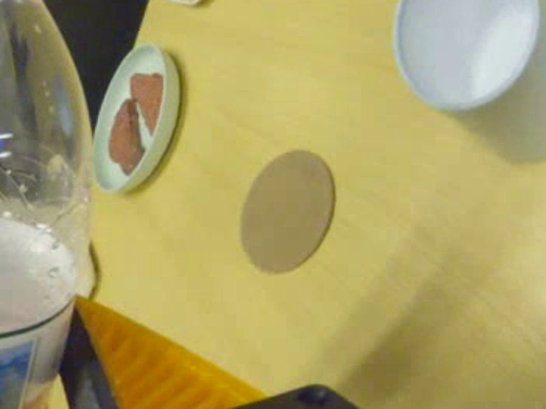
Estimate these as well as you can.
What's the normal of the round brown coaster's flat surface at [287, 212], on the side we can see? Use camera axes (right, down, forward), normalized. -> (-0.71, -0.17, -0.68)
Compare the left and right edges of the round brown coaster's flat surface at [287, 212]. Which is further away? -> the left edge
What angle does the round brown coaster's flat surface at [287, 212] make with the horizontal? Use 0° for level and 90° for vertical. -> 2 deg
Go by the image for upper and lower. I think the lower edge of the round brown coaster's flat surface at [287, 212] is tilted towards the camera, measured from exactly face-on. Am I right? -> yes
